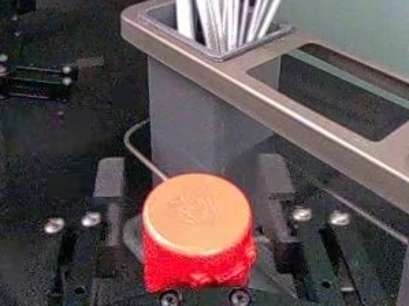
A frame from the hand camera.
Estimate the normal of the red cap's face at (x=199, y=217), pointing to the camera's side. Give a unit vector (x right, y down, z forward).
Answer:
x=0.02, y=-0.81, z=-0.59
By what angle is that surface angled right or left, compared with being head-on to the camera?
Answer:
1° right.
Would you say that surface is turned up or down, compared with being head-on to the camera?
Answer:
Up.
